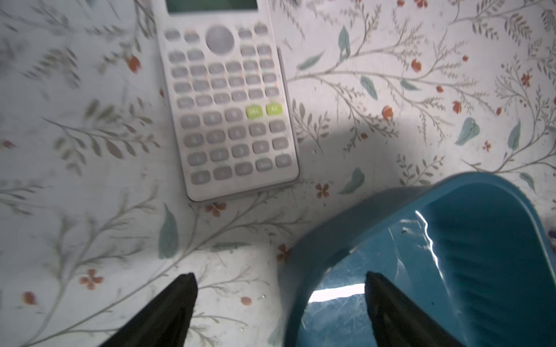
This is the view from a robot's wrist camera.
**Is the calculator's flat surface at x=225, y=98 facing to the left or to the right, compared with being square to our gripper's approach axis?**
To the right.

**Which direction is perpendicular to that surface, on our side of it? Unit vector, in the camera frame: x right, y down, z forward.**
[0.19, -0.02, -0.98]

